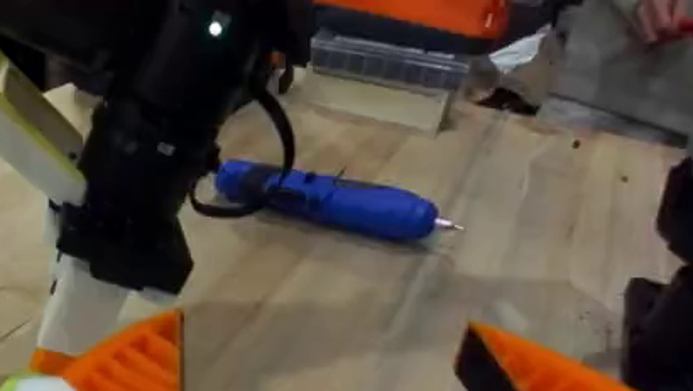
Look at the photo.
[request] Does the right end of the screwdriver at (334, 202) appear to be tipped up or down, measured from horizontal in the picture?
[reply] Down
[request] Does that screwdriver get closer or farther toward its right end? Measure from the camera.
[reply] Closer
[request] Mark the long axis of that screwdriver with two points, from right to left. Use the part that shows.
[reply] (461, 232) and (216, 175)
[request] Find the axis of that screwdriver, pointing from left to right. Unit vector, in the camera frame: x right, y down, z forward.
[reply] [0.96, 0.24, -0.16]
